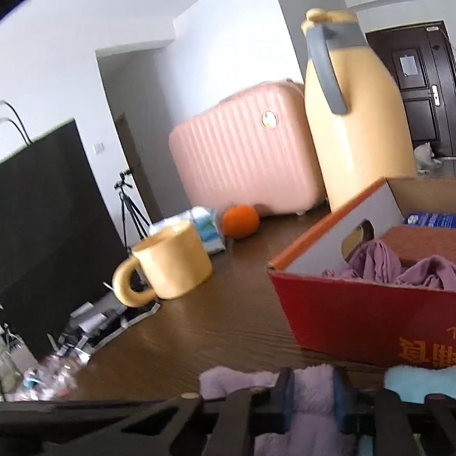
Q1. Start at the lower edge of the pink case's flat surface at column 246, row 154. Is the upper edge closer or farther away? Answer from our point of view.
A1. closer

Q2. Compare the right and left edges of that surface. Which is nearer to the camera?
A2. the right edge

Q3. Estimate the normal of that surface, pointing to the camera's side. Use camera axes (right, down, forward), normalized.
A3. [-0.59, 0.43, -0.69]

